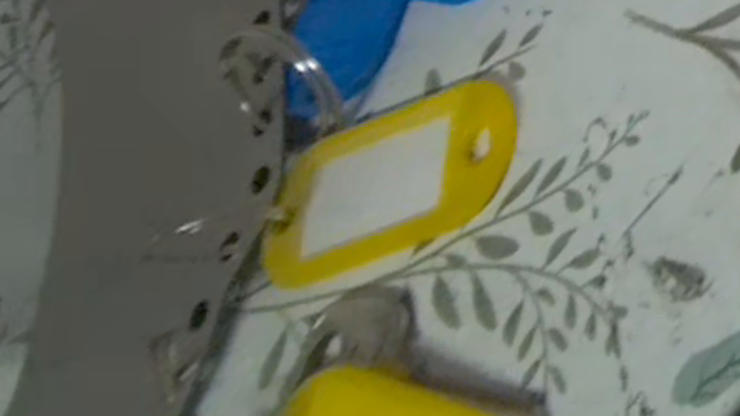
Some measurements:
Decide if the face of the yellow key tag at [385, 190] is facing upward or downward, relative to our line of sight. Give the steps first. Normal (right, down, forward): [-0.81, -0.10, -0.57]
Result: up
